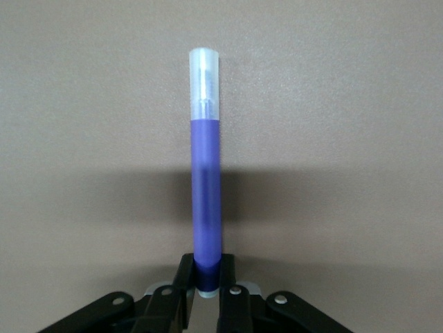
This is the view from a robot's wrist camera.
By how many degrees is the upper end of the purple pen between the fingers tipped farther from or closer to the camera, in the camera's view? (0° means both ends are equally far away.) 7 degrees closer to the camera
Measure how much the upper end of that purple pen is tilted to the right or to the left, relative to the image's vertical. 1 degree to the left
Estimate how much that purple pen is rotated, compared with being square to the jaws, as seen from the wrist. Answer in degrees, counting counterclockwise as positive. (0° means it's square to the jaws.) 0
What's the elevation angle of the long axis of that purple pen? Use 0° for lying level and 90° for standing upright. 1 degree
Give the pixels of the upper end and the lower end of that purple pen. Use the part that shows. <204, 48> and <208, 297>
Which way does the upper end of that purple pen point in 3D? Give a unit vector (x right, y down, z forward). (-0.01, -1.00, -0.08)
